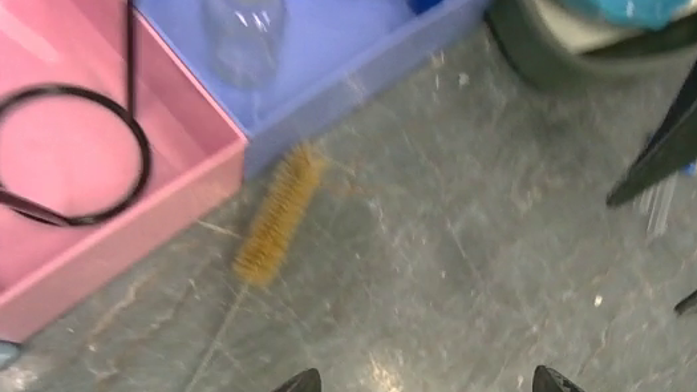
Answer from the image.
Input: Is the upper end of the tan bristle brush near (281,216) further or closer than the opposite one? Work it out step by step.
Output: Ends: upper (314,148); lower (248,283)
Axis, lower to upper (right, down, forward): (0.42, -0.86, 0.29)
Result: further
